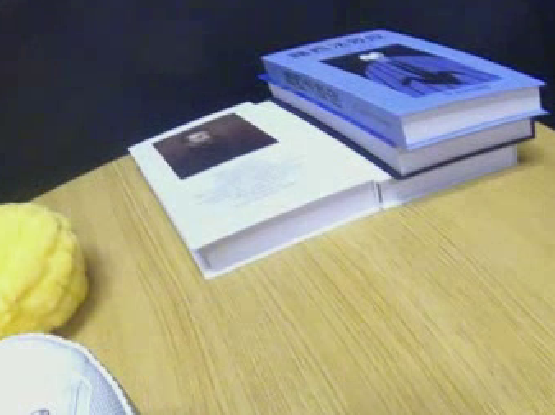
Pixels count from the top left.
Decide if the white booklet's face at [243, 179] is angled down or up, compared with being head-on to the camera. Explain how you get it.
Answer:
Normal (right, down, forward): (-0.25, -0.80, -0.55)
Result: up
